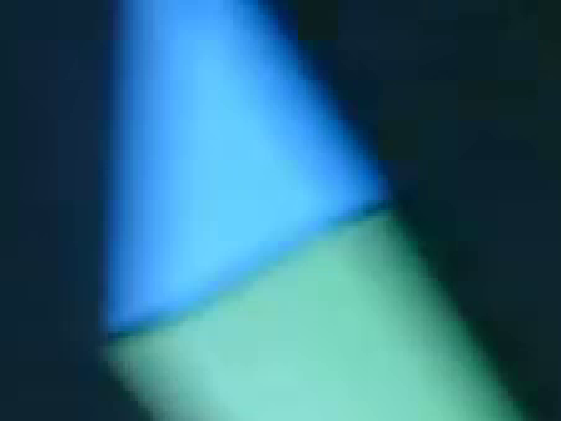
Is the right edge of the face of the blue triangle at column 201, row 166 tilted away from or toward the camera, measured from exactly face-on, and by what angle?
24° toward the camera
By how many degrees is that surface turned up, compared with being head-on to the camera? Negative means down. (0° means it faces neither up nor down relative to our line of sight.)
-3
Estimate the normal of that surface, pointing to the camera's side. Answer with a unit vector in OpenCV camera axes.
(-0.36, 0.07, -0.93)
